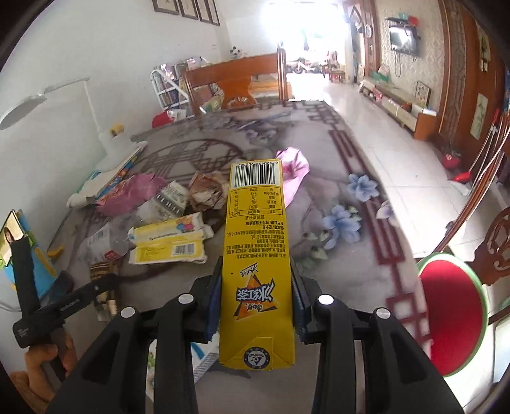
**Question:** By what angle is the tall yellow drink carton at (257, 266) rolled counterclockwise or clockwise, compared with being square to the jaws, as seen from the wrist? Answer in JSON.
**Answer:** {"direction": "counterclockwise", "degrees": 3}

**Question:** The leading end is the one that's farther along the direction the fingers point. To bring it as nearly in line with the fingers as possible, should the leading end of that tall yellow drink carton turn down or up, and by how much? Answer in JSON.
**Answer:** {"turn": "down", "degrees": 50}

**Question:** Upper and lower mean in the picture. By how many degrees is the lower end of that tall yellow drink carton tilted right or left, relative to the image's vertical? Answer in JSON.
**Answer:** {"direction": "right", "degrees": 2}

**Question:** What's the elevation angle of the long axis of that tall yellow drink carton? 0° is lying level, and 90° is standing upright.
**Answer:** 16°

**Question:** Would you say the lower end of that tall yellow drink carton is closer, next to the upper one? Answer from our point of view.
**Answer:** yes

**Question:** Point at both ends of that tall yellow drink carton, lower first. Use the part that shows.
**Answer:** (261, 371) and (253, 159)

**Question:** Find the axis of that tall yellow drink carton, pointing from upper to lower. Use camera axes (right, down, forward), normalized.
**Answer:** x=0.03, y=0.88, z=-0.47

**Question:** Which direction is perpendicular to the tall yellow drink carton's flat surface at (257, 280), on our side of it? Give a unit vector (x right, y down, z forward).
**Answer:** x=-0.10, y=-0.45, z=-0.89

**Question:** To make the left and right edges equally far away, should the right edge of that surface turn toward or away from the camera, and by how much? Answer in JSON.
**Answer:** {"turn": "away", "degrees": 5}

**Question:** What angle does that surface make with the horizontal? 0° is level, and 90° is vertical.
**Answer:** 17°

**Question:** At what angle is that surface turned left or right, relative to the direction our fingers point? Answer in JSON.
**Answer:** {"direction": "left", "degrees": 8}

